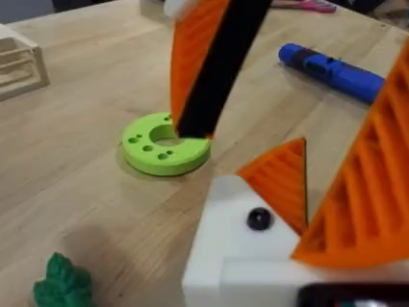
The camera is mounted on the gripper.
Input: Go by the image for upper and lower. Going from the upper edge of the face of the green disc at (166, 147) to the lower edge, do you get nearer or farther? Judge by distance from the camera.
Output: nearer
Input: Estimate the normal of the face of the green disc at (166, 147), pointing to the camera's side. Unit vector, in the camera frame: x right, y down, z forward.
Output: (0.03, -0.74, -0.68)
